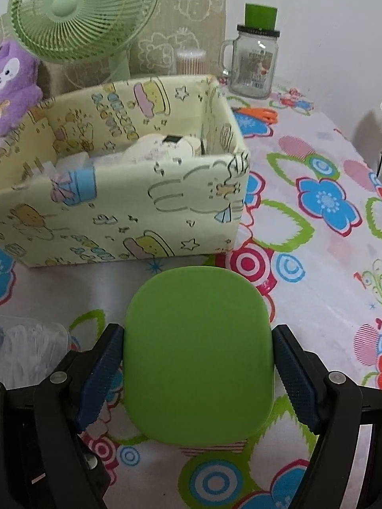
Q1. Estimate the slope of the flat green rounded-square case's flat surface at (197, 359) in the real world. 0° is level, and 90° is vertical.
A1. 3°

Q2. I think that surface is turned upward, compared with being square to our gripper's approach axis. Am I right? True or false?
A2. True

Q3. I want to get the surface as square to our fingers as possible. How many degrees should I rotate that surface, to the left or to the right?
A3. Turn it to the right by 2°

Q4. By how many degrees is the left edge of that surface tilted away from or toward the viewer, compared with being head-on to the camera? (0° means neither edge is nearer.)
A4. Away from the viewer by 2°

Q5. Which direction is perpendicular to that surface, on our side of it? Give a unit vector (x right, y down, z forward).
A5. [-0.06, -0.46, -0.88]

